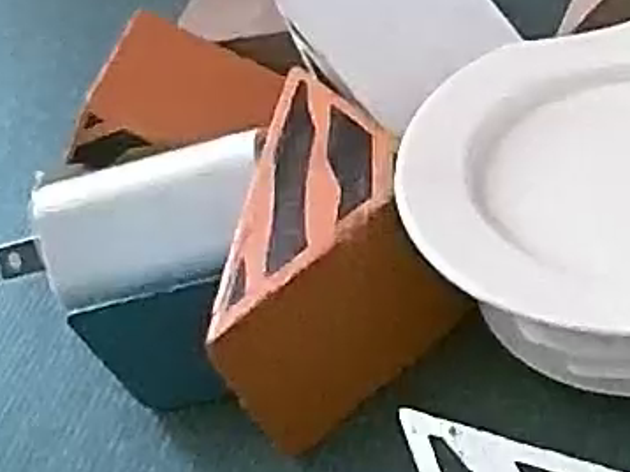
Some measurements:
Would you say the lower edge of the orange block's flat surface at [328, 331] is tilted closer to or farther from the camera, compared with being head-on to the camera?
Farther from the camera
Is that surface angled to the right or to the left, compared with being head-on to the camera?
To the right
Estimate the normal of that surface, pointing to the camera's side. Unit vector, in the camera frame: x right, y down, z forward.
(0.46, 0.45, -0.77)
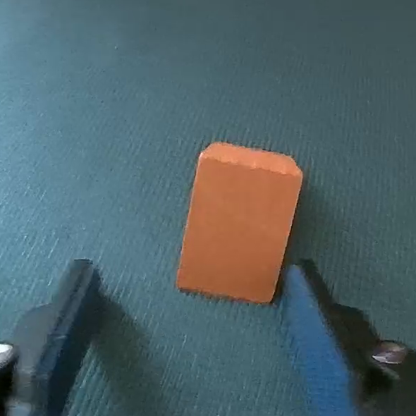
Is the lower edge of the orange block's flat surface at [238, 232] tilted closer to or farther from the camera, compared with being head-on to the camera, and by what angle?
24° farther from the camera
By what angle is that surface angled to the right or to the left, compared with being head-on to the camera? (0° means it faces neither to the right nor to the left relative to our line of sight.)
2° to the left
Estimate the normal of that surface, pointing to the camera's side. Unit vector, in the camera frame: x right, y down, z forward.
(-0.10, 0.35, -0.93)
